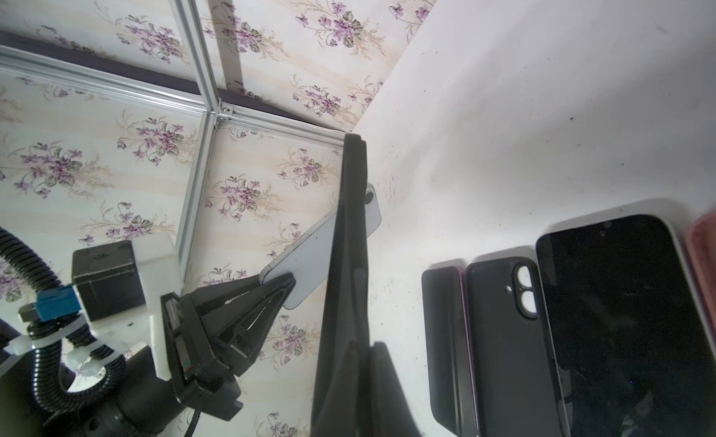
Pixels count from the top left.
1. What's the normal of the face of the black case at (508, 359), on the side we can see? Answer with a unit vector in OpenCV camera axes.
(-0.94, -0.13, -0.32)
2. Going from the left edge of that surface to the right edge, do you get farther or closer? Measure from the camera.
closer
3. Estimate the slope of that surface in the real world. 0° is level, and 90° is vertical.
1°
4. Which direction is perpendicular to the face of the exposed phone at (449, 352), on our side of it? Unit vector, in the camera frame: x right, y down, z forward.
(-0.94, -0.09, -0.33)
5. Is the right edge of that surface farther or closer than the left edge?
closer
